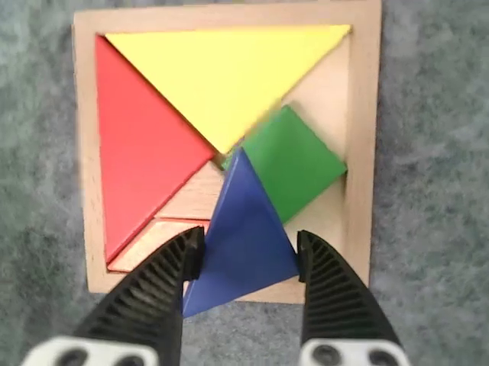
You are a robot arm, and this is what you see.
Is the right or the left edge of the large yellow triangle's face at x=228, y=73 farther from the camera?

The left edge

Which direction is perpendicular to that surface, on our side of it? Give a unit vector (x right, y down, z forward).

(-0.17, 0.11, -0.98)

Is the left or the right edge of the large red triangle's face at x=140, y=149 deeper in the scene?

The left edge

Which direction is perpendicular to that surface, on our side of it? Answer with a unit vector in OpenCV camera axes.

(-0.20, 0.10, -0.98)

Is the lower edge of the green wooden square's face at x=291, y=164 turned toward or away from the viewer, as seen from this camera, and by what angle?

Away from the viewer by 4 deg

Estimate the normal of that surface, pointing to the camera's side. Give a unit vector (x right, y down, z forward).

(-0.12, 0.12, -0.98)

